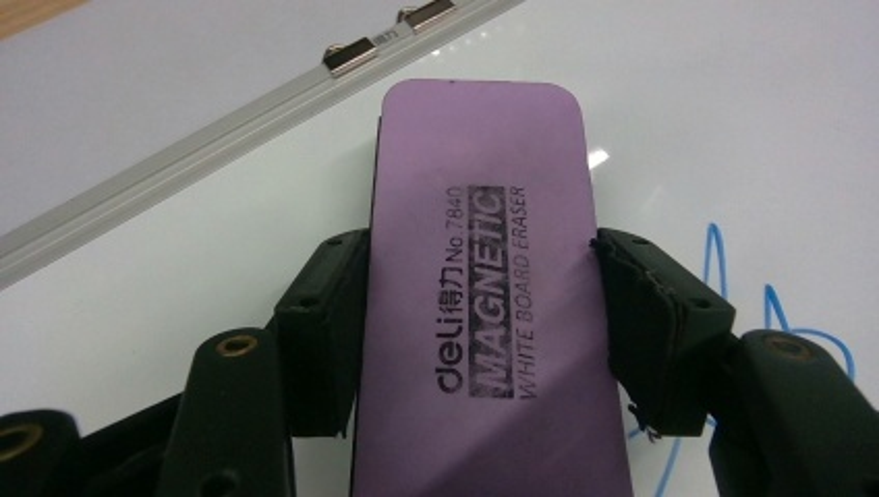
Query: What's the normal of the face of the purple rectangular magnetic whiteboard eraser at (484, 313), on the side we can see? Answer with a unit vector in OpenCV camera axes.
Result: [0.03, -0.37, -0.93]
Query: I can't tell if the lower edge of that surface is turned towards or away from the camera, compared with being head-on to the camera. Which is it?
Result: Towards.
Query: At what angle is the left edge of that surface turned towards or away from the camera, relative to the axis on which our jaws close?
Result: Towards by 2 degrees.
